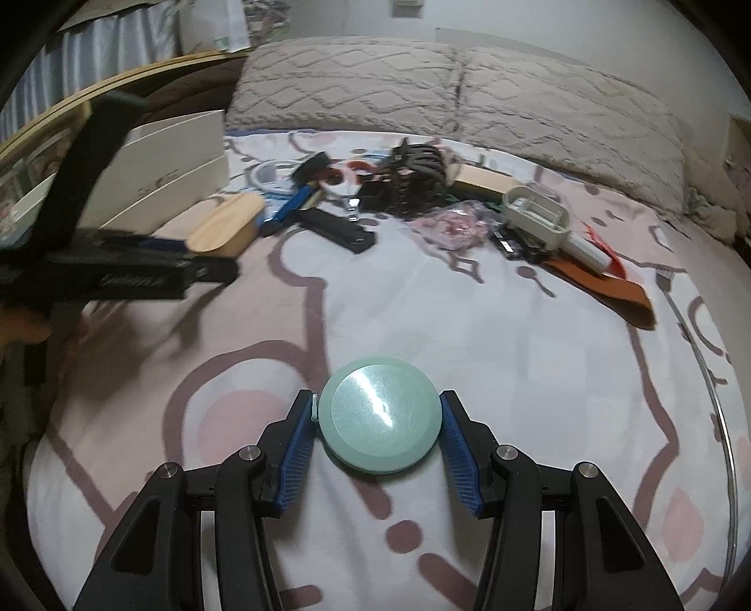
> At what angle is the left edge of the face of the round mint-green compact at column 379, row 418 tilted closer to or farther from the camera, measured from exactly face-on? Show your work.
Normal (right, down, forward): [-0.01, -0.56, -0.83]
Result: 0°.
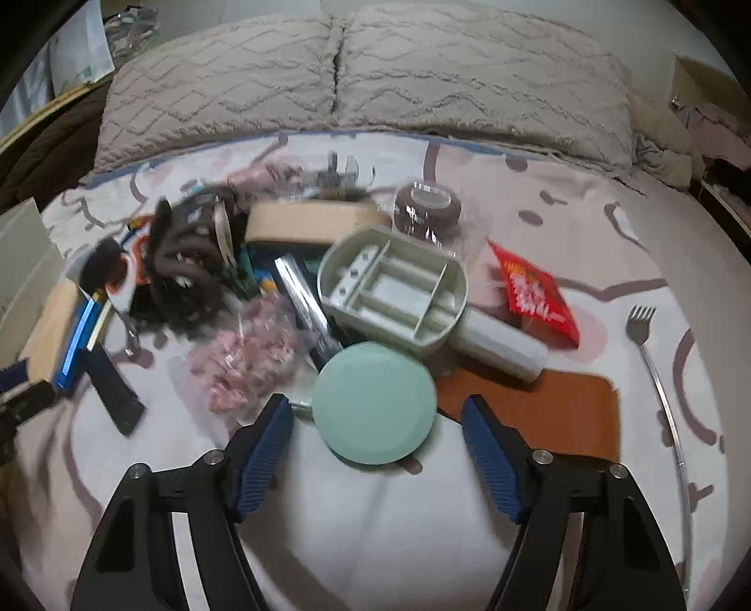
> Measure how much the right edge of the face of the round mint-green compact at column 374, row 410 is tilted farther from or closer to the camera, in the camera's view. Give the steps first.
Normal (right, down, forward): [-0.08, -0.36, -0.93]
Result: Closer by 5°.
